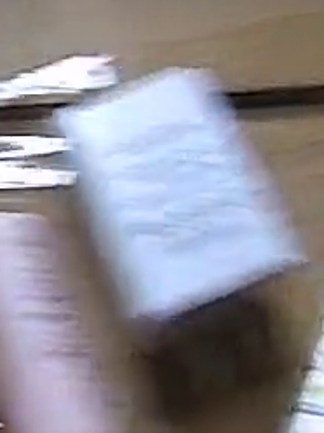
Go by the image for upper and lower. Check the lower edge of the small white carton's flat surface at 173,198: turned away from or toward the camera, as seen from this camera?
toward
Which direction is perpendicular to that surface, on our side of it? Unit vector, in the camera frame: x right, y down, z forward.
x=0.09, y=-0.42, z=-0.90
